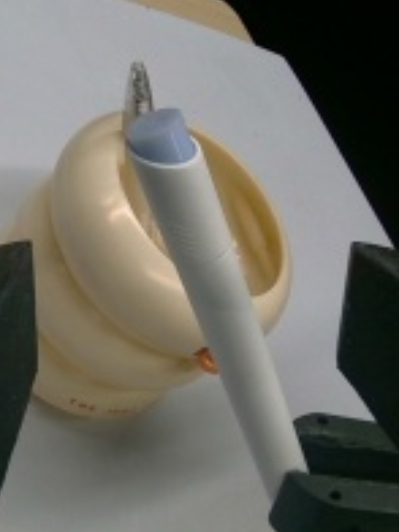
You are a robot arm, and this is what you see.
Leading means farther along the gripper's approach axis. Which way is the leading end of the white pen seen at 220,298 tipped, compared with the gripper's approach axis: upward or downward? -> Downward.
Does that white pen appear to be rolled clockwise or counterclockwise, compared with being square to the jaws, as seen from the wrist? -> Counterclockwise.
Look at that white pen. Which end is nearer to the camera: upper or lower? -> The upper end.
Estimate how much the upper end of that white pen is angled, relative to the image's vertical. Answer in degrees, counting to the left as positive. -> 21
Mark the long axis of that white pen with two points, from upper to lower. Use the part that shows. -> 148,106 and 295,498
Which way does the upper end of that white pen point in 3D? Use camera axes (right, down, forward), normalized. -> (-0.30, -0.79, -0.53)
